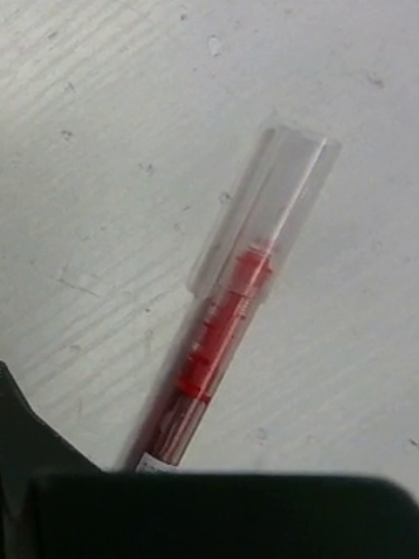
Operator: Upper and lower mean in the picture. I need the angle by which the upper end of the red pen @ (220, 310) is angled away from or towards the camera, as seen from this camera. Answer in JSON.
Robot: {"direction": "away", "degrees": 1}
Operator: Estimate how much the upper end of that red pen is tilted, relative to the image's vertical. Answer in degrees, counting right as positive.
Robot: 24
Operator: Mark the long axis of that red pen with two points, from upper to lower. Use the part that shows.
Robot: (298, 130) and (145, 479)
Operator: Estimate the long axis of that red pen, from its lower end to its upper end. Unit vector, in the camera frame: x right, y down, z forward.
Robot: x=0.38, y=-0.92, z=0.06
